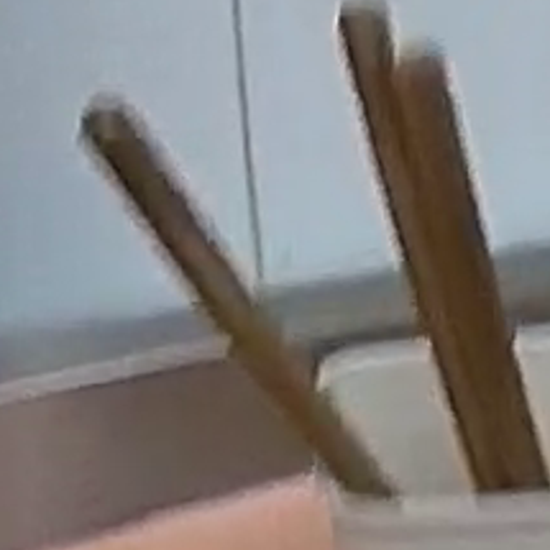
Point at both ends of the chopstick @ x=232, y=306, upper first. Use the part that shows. x=92, y=102 and x=378, y=508
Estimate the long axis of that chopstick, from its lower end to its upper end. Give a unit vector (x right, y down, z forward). [-0.46, -0.67, -0.59]
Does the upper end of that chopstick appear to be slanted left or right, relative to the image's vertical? Left
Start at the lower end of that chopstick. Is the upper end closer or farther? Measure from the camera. Closer
